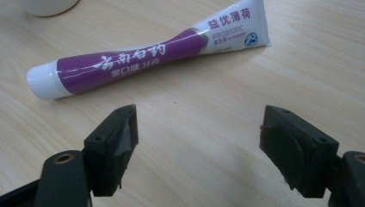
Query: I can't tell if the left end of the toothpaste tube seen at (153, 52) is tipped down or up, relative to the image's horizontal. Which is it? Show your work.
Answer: Ends: left (30, 89); right (266, 20)
Result: Down.
